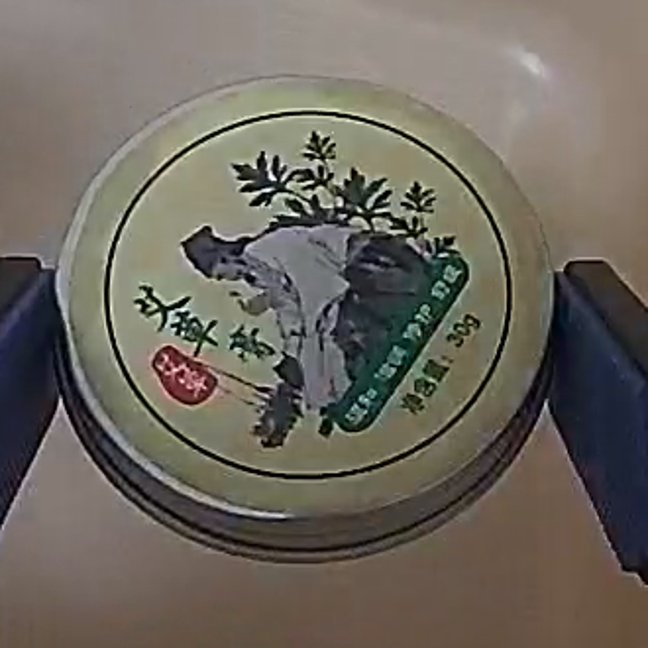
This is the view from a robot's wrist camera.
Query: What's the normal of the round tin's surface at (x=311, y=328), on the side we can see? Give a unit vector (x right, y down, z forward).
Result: [-0.01, -0.37, -0.93]
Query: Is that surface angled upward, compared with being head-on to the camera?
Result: yes
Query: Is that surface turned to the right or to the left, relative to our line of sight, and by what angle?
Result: 1° to the left
